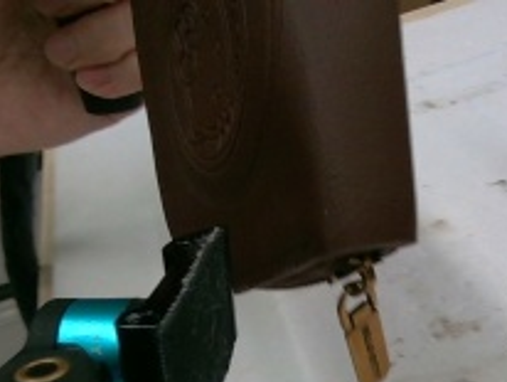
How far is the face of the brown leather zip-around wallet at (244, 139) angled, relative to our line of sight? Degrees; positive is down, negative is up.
5
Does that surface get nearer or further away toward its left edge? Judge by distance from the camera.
further away
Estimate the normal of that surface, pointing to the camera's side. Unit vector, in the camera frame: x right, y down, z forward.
[-0.84, 0.10, -0.54]
